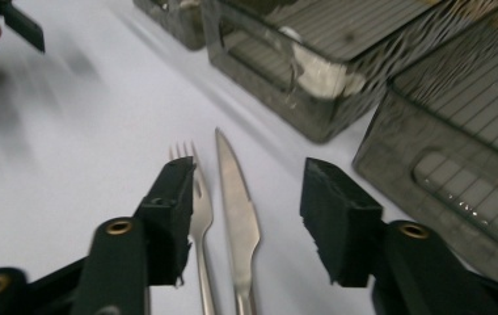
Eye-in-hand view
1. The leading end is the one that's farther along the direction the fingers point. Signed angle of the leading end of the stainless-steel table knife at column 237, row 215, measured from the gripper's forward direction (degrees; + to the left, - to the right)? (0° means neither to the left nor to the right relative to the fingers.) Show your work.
Ends: upper column 225, row 128; lower column 250, row 314
Axis, lower to upper (right, down, forward): [-0.15, -0.80, 0.58]
Fingers: [-0.10, -0.31, 0.95]
Result: 6
